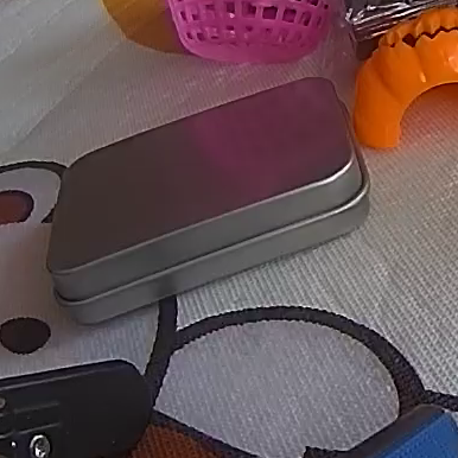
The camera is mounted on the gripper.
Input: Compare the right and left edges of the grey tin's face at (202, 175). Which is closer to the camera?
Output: the right edge
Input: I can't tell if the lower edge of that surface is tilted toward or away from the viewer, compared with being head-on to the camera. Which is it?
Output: toward the viewer
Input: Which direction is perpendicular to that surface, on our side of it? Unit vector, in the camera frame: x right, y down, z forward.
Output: (-0.33, -0.78, -0.53)
